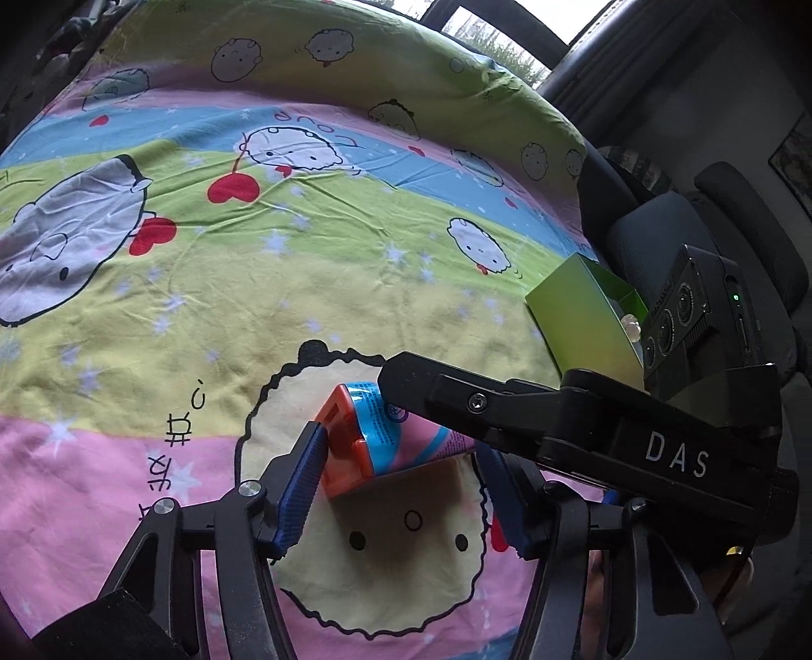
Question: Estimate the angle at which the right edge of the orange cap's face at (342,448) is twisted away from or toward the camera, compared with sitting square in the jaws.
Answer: 49 degrees toward

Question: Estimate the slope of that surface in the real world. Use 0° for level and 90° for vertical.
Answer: 80 degrees

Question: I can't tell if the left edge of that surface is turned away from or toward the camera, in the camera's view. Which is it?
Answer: away

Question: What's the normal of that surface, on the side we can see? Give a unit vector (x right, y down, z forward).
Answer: [-0.74, -0.04, -0.67]

